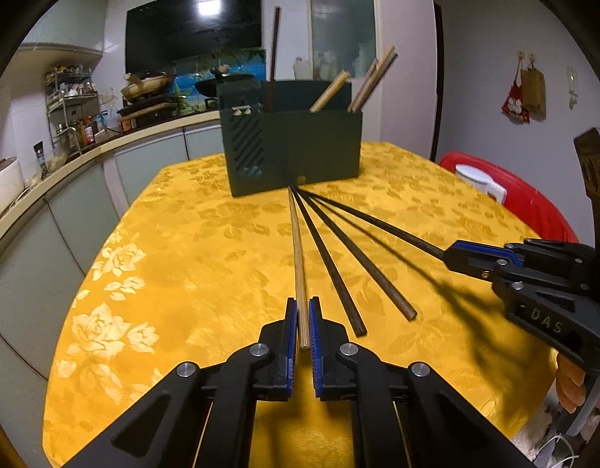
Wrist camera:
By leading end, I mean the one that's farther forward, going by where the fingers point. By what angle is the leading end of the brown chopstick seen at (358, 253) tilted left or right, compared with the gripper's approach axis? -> 21° left.
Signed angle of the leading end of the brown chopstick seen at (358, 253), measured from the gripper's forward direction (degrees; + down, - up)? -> -21
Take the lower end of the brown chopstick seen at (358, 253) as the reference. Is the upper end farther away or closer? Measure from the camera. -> Farther away.
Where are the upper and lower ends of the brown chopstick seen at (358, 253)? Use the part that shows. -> (298, 190) and (414, 319)
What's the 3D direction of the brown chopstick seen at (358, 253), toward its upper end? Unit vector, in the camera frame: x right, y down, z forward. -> x=-0.34, y=-0.50, z=0.79
